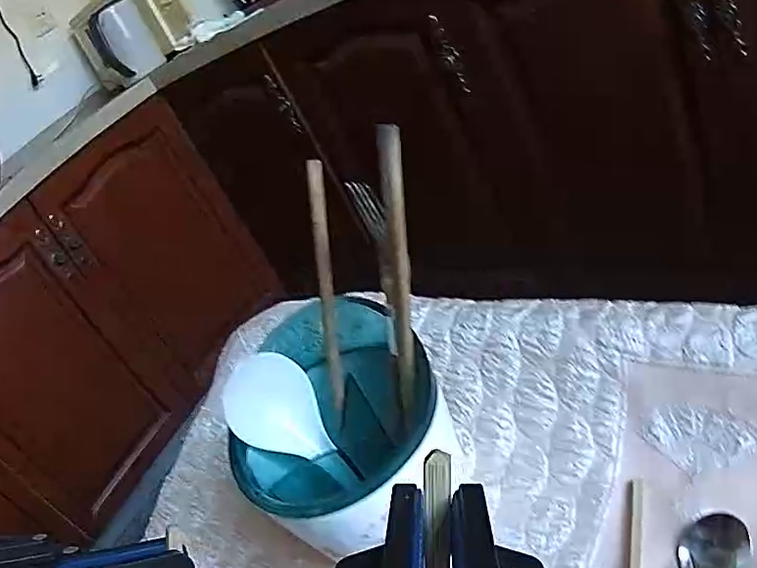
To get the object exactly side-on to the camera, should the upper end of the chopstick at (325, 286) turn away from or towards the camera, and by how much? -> turn it away from the camera by 6°
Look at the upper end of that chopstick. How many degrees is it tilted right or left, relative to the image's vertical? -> left by 6°
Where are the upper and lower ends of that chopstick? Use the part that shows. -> (314, 159) and (339, 413)
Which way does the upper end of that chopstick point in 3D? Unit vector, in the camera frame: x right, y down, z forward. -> x=-0.09, y=-0.99, z=-0.11
